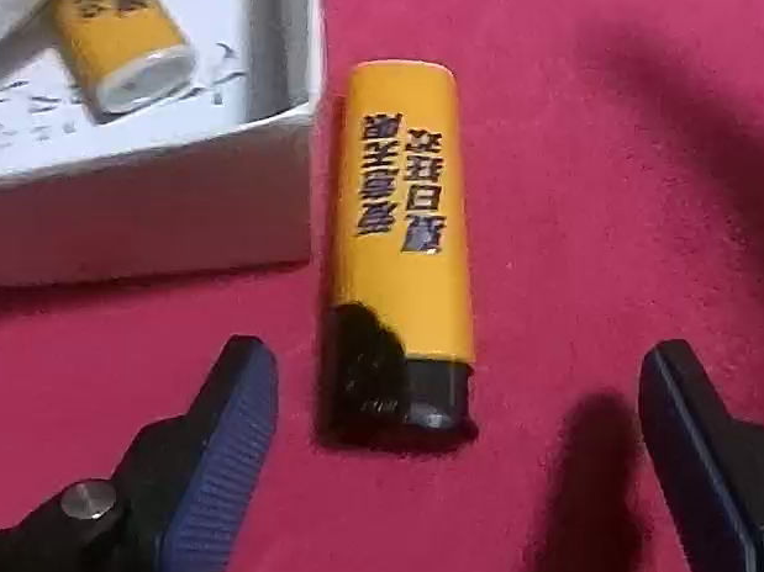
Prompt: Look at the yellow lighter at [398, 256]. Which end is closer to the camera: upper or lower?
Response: The lower end

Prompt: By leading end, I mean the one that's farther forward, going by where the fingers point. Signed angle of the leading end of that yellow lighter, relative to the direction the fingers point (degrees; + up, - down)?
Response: 40

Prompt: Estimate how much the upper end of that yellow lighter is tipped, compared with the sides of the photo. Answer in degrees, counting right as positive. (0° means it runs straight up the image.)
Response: -1

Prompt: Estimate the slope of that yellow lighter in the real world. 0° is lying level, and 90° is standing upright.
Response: 2 degrees

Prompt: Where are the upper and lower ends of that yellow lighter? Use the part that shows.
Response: [395, 59] and [404, 451]

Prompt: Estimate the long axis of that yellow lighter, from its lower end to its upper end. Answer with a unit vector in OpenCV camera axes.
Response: [-0.01, -0.90, 0.44]

